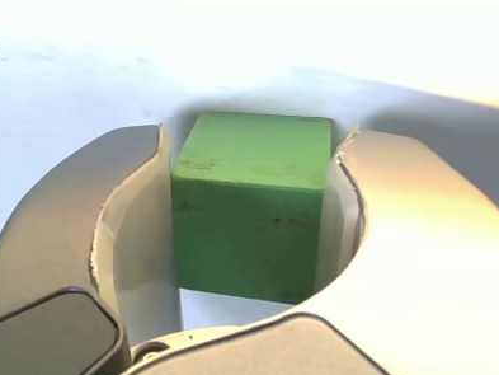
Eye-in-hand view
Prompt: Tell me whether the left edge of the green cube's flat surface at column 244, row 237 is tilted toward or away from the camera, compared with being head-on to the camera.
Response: away

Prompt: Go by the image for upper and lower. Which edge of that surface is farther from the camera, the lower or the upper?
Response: lower

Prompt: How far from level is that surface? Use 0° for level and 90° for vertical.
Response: 5 degrees

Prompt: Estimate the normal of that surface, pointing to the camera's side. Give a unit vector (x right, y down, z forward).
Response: (-0.13, 0.48, -0.87)

